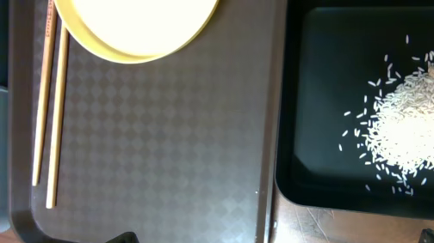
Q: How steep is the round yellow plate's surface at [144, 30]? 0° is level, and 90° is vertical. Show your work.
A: Normal (right, down, forward): (-0.36, -0.04, -0.93)
Up: (-0.36, -0.04, -0.93)
Result: 0°
